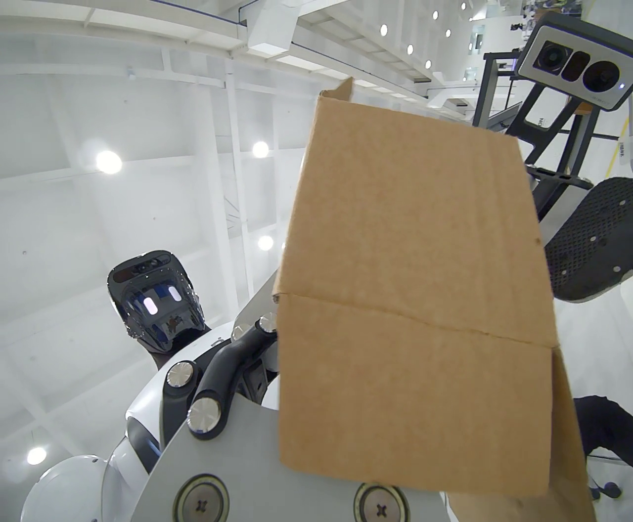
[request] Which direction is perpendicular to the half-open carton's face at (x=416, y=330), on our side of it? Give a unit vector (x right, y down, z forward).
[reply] x=0.06, y=-0.28, z=-0.96
